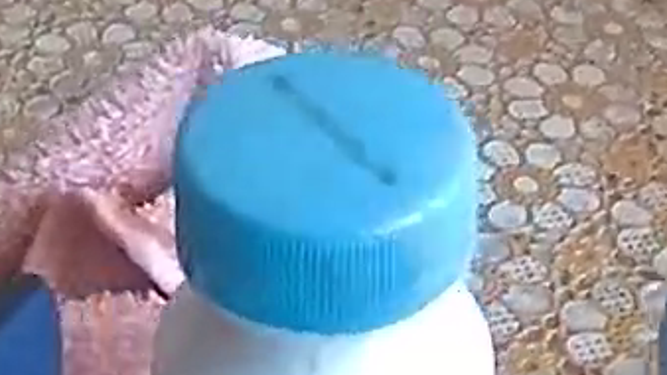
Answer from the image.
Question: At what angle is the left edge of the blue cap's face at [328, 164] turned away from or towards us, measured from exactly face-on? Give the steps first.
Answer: Normal (right, down, forward): x=0.03, y=-0.69, z=-0.72
Result: 2 degrees towards

